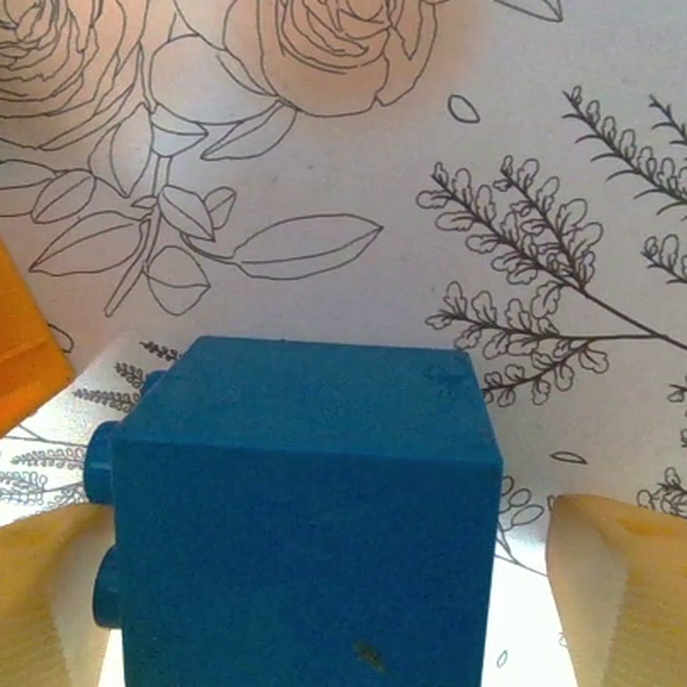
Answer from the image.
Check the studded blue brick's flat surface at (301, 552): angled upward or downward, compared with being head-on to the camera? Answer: down
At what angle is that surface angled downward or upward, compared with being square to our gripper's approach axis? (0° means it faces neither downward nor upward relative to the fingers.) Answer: up by 12°
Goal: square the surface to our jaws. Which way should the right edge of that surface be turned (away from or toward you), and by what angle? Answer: turn it away from me by 4°
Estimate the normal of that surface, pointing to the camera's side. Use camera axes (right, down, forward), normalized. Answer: (-0.05, 0.31, -0.95)
